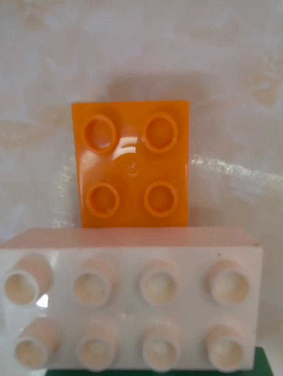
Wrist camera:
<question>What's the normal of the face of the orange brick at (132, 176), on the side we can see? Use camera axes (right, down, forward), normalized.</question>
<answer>x=-0.11, y=0.12, z=-0.99</answer>
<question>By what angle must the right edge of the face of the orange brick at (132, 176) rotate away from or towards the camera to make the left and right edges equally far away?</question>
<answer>Turn it 8 degrees away from the camera</answer>
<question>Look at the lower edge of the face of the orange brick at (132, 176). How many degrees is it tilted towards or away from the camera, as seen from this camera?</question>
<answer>5 degrees away from the camera</answer>
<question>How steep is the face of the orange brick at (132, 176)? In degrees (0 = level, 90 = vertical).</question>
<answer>4 degrees</answer>
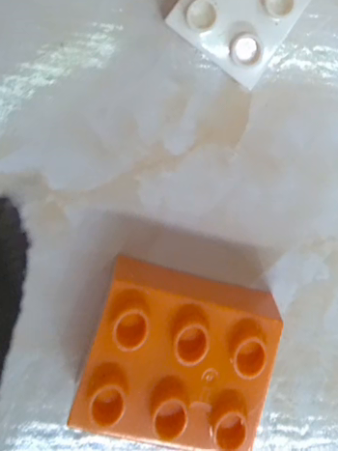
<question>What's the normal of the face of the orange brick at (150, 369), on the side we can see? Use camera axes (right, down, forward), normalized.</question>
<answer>x=0.01, y=0.27, z=-0.96</answer>
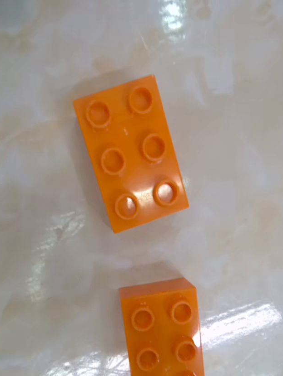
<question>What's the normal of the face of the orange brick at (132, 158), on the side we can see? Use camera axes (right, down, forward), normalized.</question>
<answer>x=0.11, y=-0.07, z=-0.99</answer>
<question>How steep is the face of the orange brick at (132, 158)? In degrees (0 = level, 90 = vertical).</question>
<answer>0 degrees</answer>
